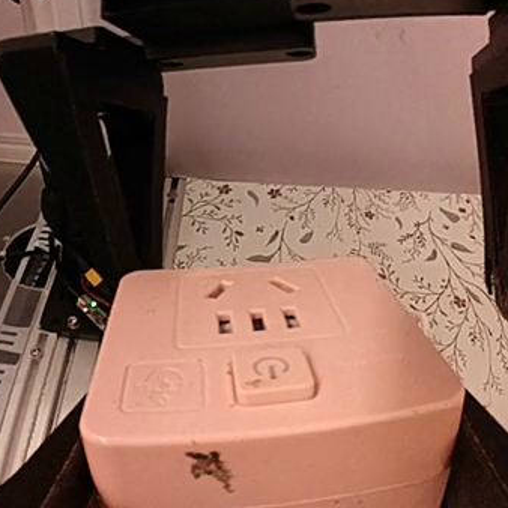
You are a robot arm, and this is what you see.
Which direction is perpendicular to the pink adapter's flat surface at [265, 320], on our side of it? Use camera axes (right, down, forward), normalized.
[-0.03, -0.91, -0.40]
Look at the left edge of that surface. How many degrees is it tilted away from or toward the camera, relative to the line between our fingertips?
0°.
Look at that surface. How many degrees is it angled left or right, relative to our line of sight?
Left by 3°.
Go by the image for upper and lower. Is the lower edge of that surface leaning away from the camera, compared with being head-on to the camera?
No.
